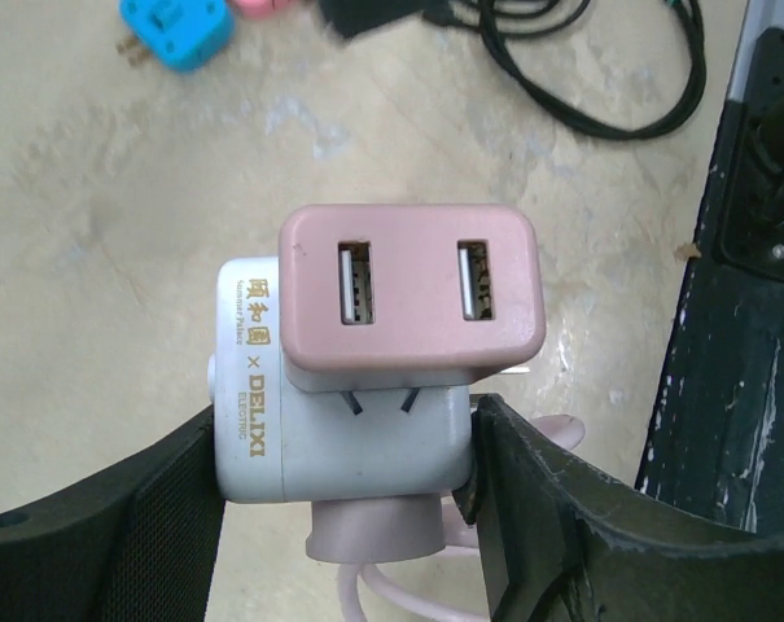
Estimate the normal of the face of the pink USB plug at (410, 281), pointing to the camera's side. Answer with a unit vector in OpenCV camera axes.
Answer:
(0.07, -0.21, -0.97)
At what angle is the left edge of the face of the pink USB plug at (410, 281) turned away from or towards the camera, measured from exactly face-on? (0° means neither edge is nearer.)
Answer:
towards by 6°
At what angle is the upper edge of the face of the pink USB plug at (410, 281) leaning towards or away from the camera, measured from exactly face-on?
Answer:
away by 15°
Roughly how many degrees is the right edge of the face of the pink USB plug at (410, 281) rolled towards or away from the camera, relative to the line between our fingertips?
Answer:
away by 3°
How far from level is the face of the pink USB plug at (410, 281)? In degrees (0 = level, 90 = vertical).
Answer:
5°
